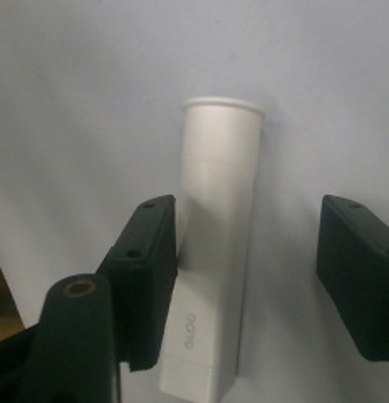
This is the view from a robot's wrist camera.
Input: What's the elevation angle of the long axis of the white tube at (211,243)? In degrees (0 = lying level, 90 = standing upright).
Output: 3 degrees
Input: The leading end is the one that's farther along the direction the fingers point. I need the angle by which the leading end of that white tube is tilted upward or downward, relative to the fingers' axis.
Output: upward by 73 degrees
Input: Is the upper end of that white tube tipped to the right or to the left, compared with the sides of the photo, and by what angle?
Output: to the right by 5 degrees
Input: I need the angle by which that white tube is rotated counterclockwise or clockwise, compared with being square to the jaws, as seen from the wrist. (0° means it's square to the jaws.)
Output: clockwise by 5 degrees
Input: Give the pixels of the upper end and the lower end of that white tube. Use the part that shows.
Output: (224,98) and (198,401)
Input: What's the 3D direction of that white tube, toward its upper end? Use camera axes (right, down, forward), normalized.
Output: x=0.08, y=-1.00, z=-0.01
